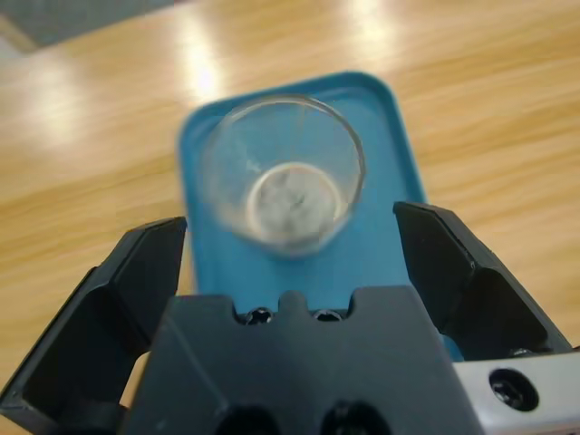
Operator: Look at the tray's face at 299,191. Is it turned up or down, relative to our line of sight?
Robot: Up
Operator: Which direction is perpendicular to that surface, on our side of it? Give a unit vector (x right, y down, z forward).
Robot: [-0.13, -0.22, -0.97]
